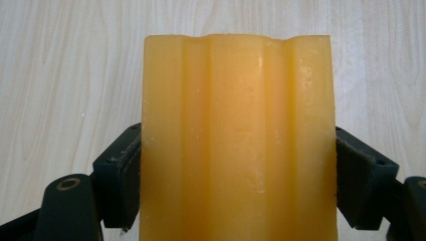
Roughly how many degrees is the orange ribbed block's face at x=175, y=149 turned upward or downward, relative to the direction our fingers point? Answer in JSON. {"direction": "up", "degrees": 21}
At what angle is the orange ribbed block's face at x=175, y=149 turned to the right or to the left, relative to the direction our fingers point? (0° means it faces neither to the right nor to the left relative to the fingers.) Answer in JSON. {"direction": "left", "degrees": 1}
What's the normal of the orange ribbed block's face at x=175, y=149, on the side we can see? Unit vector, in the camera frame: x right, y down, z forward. x=-0.01, y=-0.05, z=-1.00
